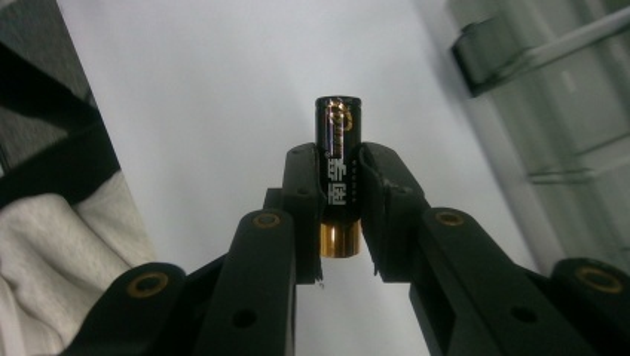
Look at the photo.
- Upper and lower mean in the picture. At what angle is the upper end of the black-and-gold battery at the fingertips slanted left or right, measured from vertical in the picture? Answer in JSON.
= {"direction": "left", "degrees": 1}
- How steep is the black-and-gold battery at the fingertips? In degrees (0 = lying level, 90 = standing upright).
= 4 degrees
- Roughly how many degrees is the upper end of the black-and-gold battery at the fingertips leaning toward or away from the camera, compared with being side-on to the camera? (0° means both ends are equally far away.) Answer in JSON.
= {"direction": "toward", "degrees": 3}
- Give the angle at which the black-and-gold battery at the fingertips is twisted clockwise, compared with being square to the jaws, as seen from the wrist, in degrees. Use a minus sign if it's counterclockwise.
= -2
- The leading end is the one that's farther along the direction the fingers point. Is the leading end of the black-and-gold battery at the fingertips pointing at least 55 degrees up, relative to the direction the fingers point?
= yes
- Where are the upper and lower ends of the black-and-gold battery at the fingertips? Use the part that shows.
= 338,96 and 341,257
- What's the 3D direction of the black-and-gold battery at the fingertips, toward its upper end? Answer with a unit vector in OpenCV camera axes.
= [-0.02, -1.00, -0.05]
